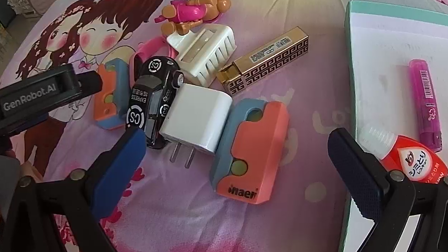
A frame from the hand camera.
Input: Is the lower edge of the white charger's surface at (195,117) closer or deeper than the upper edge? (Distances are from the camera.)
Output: Closer
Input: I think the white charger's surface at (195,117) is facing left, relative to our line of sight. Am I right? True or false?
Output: True
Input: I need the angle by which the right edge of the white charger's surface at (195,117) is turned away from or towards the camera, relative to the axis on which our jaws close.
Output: Towards the camera by 7°
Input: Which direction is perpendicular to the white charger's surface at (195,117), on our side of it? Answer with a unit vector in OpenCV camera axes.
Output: (-0.16, -0.33, -0.93)
